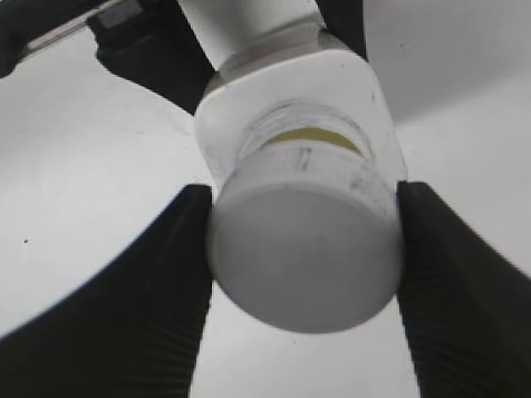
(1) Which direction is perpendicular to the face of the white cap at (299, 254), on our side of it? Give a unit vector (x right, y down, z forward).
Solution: x=-0.18, y=0.44, z=-0.88
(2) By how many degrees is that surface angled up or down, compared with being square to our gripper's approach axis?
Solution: 8 degrees up.
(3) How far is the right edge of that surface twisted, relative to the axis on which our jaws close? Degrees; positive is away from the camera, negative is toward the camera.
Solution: -8
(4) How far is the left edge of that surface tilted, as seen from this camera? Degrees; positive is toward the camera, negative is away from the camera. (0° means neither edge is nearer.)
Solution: -8
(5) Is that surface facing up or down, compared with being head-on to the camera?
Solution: Down.
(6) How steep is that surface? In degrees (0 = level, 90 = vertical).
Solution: 8 degrees.
